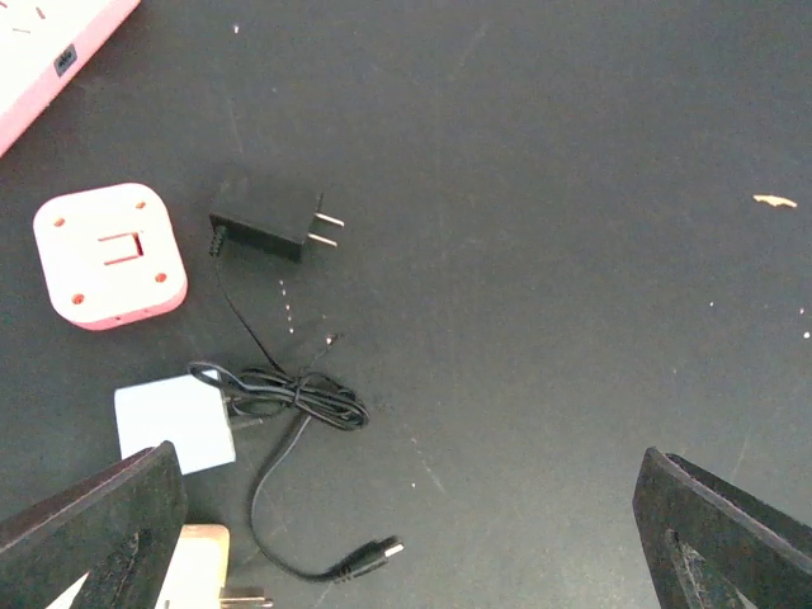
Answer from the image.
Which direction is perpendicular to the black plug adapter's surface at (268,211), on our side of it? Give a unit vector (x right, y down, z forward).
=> x=0.23, y=-0.28, z=-0.93
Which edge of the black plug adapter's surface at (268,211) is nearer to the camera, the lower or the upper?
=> The lower edge
